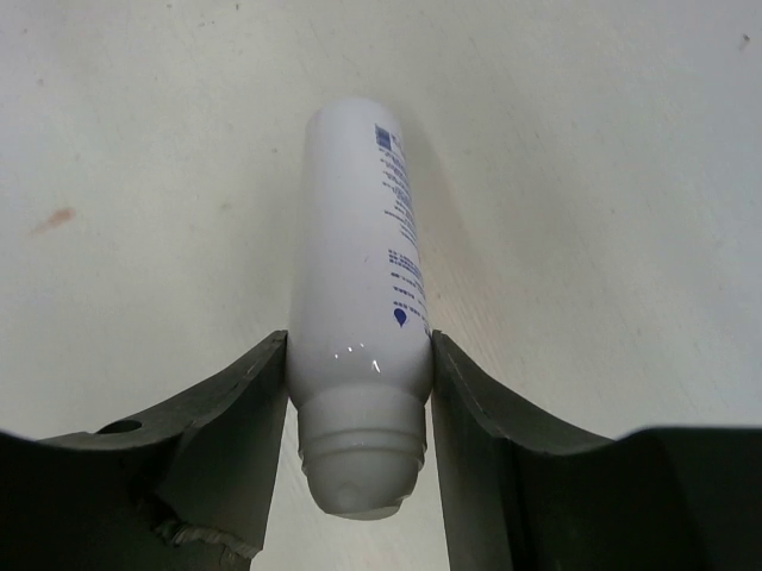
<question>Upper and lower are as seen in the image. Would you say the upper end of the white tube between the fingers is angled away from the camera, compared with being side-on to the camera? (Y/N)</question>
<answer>Y</answer>
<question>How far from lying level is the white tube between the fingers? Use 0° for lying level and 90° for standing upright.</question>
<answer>30°.</answer>
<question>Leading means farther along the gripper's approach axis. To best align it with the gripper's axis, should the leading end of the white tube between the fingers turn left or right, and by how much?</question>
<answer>Turn it 3° right.</answer>
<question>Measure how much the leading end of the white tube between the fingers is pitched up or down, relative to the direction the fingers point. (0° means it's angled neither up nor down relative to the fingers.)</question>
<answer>6° up.</answer>
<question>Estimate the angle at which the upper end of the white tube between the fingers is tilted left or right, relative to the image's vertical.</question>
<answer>1° left.</answer>
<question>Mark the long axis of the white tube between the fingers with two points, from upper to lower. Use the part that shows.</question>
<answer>352,99 and 362,519</answer>
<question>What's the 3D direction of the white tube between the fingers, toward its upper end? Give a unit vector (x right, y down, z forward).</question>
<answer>x=-0.05, y=-0.83, z=0.56</answer>
